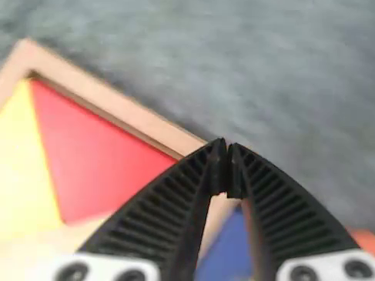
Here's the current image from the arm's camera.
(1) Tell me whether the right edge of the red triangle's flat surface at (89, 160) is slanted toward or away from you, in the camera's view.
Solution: Toward me
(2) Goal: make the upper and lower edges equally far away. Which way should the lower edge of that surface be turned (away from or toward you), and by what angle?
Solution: Turn it toward me by 12°
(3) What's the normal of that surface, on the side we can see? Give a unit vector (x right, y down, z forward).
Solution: x=-0.07, y=0.16, z=-0.98
